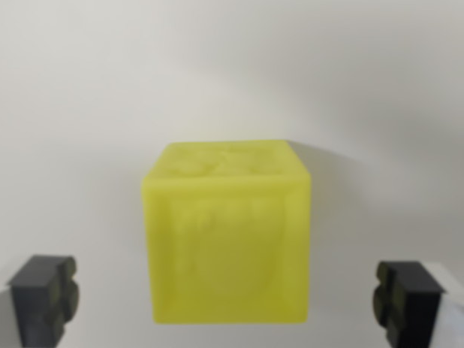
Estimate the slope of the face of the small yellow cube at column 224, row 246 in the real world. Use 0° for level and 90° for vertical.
1°.
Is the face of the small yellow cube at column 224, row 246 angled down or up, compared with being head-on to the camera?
Down.
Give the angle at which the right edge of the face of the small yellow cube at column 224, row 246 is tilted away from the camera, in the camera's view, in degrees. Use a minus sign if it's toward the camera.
-1
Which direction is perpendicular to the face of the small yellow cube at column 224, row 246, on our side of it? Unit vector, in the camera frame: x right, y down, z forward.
x=0.00, y=0.28, z=-0.96
